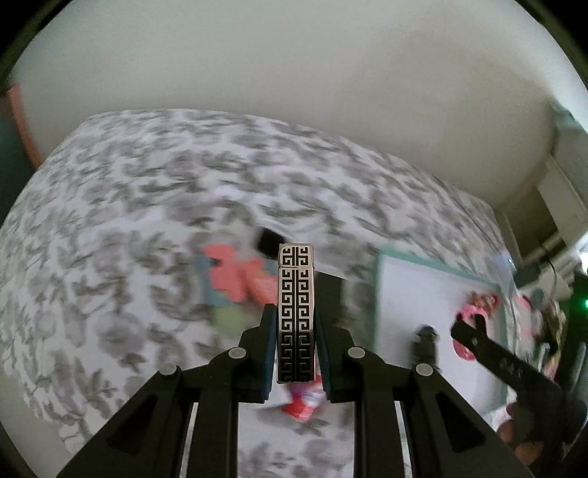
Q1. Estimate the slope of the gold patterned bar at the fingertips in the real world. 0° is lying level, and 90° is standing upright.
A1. 3 degrees

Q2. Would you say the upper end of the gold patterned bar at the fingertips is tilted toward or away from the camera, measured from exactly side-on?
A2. Away

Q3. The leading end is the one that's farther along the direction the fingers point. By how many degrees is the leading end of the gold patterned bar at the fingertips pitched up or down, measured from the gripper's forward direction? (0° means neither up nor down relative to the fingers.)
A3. Up by 49 degrees

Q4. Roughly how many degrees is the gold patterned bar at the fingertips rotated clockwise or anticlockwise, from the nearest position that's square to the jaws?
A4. Clockwise by 1 degree

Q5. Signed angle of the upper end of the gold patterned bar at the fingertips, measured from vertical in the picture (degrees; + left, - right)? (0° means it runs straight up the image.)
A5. -1

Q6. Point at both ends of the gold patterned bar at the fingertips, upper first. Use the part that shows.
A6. <296, 243> and <294, 382>

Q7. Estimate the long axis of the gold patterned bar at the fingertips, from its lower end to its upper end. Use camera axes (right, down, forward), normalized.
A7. [0.01, -0.88, 0.48]

